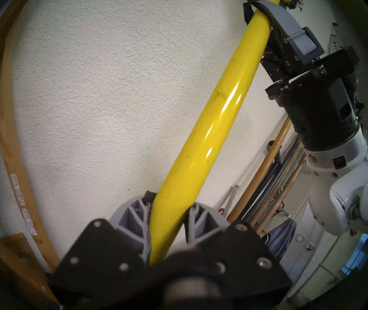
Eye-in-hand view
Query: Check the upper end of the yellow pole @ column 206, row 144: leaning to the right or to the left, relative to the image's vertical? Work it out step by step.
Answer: Ends: upper column 264, row 13; lower column 145, row 261
Result: right
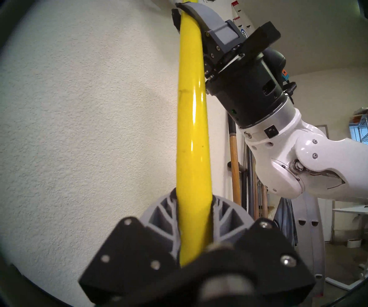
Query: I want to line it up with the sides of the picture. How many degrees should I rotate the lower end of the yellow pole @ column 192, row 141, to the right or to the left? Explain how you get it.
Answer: Ends: lower column 197, row 265; upper column 188, row 11
Result: turn it 2° left
